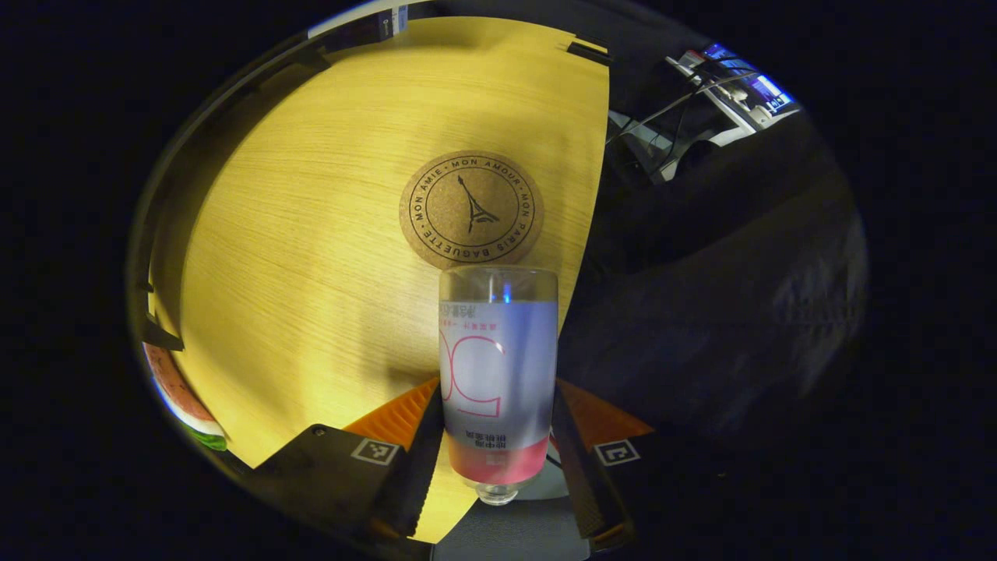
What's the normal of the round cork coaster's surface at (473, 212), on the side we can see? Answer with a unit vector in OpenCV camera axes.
(0.18, -0.07, -0.98)
